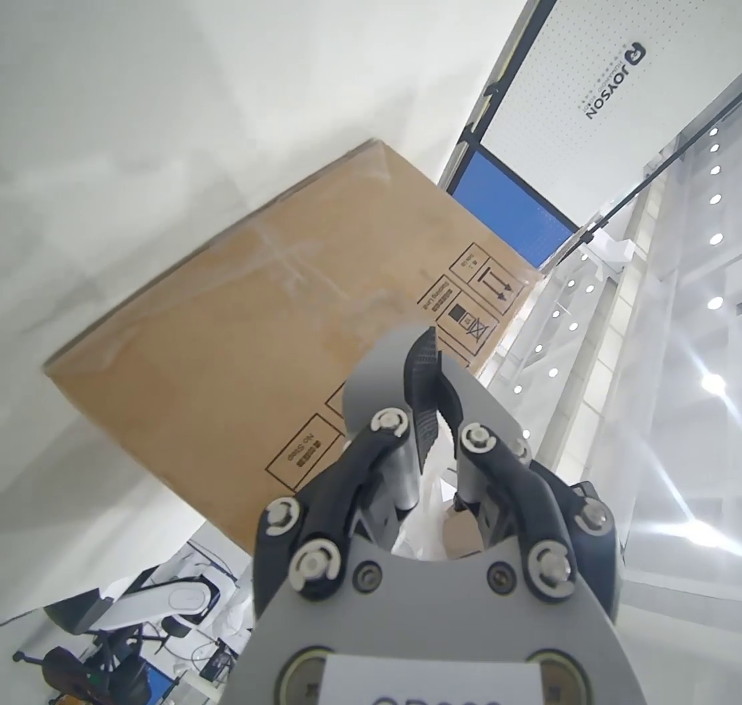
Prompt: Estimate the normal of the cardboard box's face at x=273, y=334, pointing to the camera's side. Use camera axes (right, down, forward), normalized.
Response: x=0.14, y=-0.31, z=-0.94

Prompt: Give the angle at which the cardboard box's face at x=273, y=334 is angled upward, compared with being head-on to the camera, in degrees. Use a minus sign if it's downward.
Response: 21

